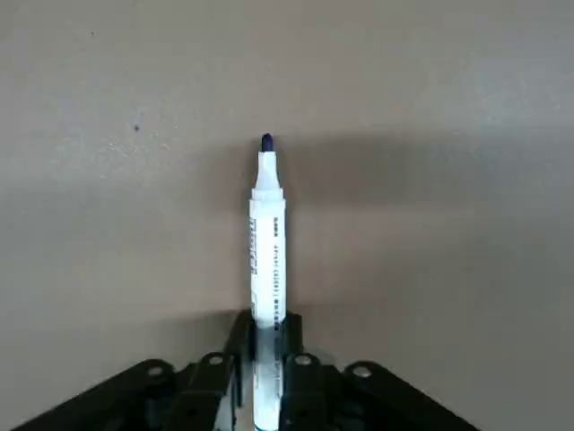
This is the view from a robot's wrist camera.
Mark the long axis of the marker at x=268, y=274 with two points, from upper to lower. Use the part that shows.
x=267, y=134 and x=269, y=430

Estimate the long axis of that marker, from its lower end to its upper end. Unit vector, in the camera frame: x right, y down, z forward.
[0.00, -1.00, -0.10]

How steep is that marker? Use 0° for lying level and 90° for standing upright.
2°

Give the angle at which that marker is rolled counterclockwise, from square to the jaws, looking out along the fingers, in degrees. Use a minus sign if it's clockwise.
0

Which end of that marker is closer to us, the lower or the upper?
the upper end

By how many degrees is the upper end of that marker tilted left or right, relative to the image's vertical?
0°

